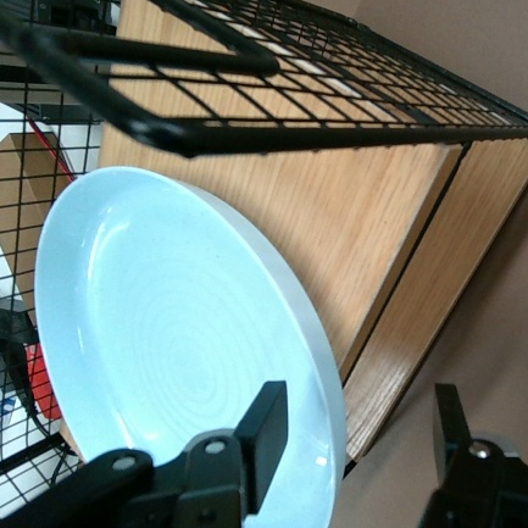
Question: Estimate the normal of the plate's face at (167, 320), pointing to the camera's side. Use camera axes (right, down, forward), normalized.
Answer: x=-0.69, y=0.26, z=-0.67

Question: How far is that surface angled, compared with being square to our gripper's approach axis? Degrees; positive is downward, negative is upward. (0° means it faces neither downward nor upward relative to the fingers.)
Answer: 8

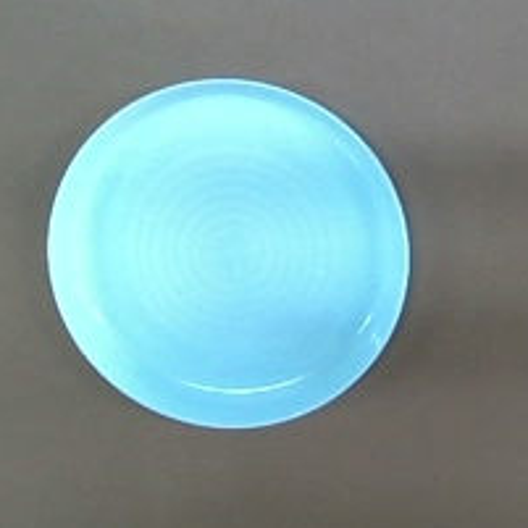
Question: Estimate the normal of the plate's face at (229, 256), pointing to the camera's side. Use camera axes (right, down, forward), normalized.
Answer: x=-0.10, y=0.23, z=-0.97

